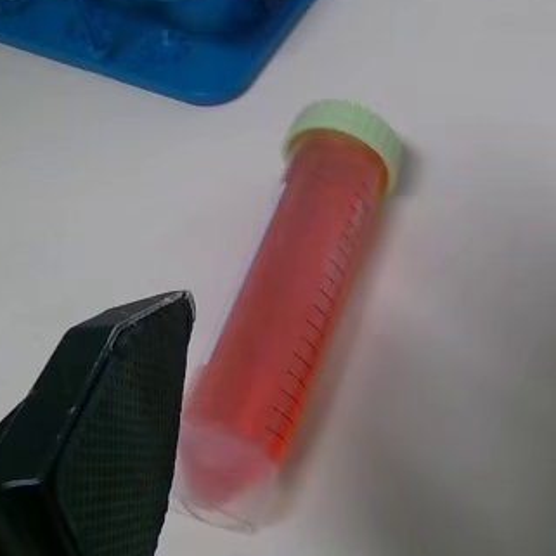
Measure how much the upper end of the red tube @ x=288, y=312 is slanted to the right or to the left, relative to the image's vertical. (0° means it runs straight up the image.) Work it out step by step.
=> Ends: upper x=368, y=109; lower x=208, y=520
Result: Right by 21°
